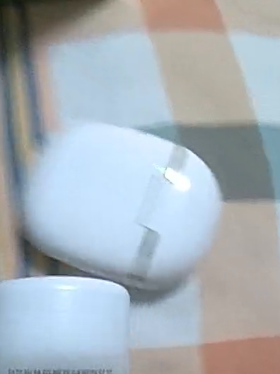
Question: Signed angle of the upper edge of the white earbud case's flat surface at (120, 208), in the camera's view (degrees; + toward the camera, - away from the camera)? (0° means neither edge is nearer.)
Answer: -18

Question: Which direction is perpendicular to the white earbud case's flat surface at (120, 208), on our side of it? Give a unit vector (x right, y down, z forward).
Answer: x=0.07, y=-0.36, z=-0.93

